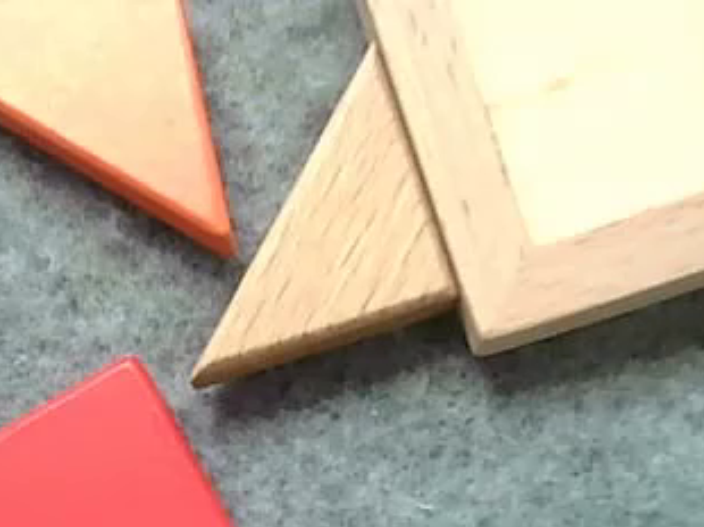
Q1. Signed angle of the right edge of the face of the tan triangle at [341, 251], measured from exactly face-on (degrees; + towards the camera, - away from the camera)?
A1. -1

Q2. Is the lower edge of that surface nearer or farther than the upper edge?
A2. nearer

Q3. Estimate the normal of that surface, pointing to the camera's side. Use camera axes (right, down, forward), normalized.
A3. [0.03, -0.37, -0.93]

